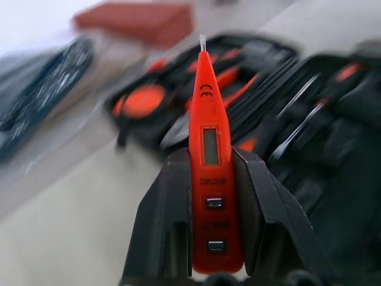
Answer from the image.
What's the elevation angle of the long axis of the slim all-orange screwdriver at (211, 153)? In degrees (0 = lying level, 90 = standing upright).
14°

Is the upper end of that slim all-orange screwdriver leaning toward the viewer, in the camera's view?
no

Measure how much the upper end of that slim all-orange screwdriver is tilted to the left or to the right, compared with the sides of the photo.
to the left by 4°

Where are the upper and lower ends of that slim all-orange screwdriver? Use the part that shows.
(201, 37) and (220, 272)

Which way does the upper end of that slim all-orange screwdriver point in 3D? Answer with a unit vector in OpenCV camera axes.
(-0.03, -0.89, 0.46)

